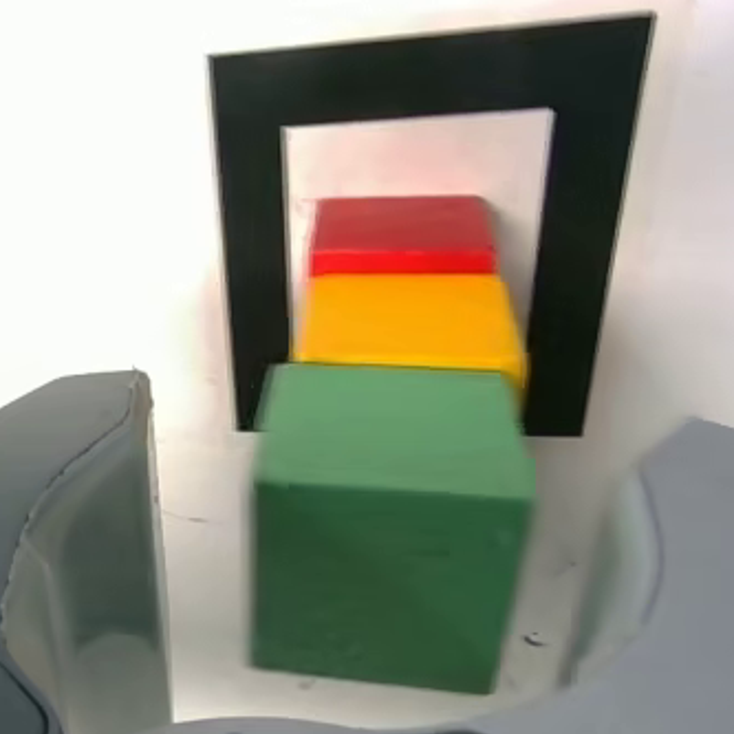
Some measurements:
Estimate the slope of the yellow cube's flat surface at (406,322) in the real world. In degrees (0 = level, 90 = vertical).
90°

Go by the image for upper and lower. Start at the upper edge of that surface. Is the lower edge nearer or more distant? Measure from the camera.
nearer

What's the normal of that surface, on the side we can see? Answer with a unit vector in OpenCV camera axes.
(0.05, -0.89, -0.46)

